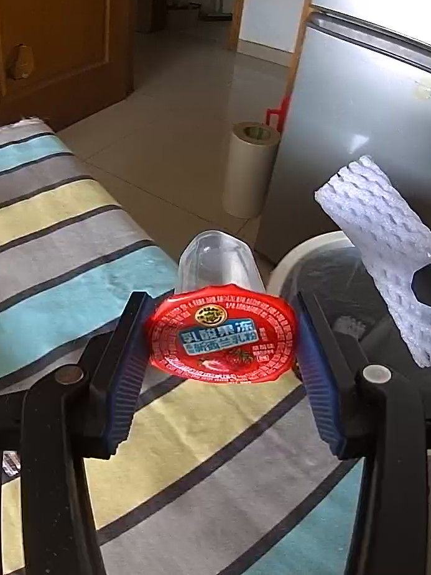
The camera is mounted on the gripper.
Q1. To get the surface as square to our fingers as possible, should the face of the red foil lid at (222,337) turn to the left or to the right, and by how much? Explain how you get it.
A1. Normal (right, down, forward): (-0.02, 0.46, -0.89)
Fingers: (0.01, -0.47, 0.88)
Result: turn it right by 1°

